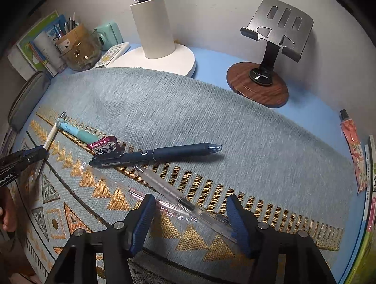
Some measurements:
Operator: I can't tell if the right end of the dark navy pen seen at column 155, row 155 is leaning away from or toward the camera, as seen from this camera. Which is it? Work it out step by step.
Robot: Ends: right column 222, row 147; left column 89, row 164
Axis, left to right (right, down, forward): [0.98, -0.12, -0.13]
Result: Toward the camera.
